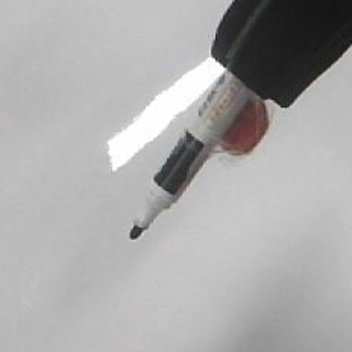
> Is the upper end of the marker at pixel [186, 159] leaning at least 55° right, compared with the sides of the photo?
no
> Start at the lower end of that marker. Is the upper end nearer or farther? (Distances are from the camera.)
nearer
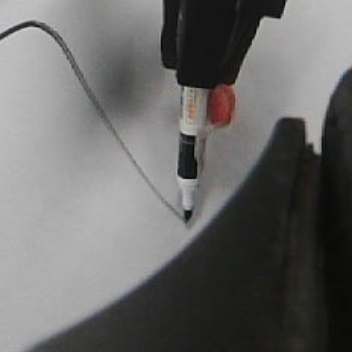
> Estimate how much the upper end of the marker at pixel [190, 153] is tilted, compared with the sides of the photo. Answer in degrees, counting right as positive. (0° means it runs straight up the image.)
5
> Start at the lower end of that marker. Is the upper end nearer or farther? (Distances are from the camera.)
nearer
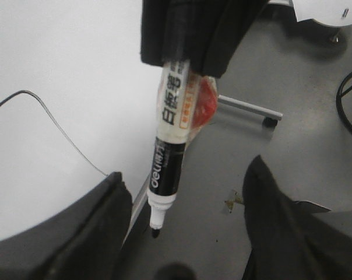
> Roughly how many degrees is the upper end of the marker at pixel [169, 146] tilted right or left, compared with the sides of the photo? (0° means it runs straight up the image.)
right by 9°
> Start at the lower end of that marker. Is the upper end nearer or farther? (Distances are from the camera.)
nearer
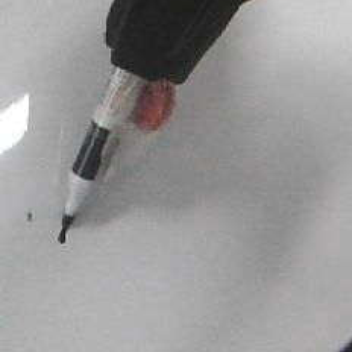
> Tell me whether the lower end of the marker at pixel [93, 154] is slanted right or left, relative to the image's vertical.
left
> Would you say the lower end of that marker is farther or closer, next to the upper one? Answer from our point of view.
farther
